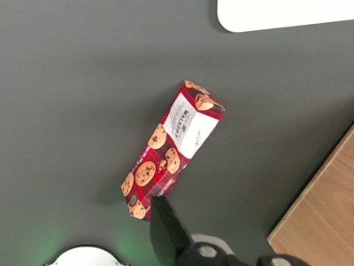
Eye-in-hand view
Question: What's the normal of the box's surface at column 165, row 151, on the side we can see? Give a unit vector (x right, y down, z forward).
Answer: x=-0.79, y=-0.25, z=-0.57

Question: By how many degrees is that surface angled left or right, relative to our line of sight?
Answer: 55° left

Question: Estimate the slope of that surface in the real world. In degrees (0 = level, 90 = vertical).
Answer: 79°

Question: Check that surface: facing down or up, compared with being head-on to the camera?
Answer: up

